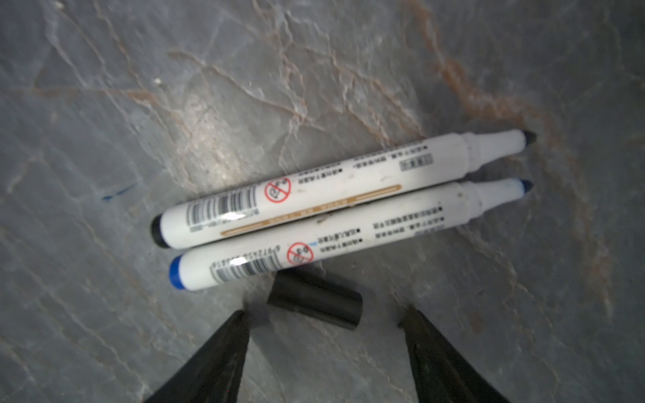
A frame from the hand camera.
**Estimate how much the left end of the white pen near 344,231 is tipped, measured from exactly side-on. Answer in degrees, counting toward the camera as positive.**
-1

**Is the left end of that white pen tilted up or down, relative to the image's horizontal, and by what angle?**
down by 15 deg

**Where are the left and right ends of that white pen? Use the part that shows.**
169,277 and 531,182

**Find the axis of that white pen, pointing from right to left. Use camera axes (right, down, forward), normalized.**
(-0.97, 0.25, 0.08)

